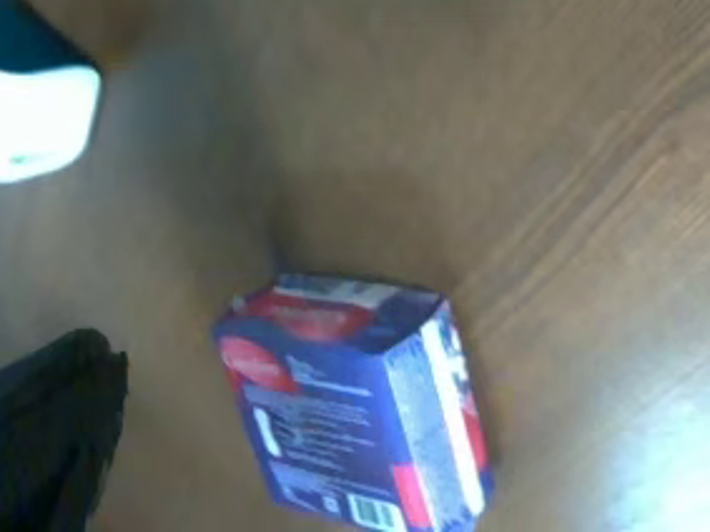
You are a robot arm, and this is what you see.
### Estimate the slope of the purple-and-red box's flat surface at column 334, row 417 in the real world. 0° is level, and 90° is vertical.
1°

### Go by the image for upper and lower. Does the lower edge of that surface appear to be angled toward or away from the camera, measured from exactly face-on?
Away from the camera

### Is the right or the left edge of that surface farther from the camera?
The left edge

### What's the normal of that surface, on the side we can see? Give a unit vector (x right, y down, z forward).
[-0.60, 0.49, -0.63]

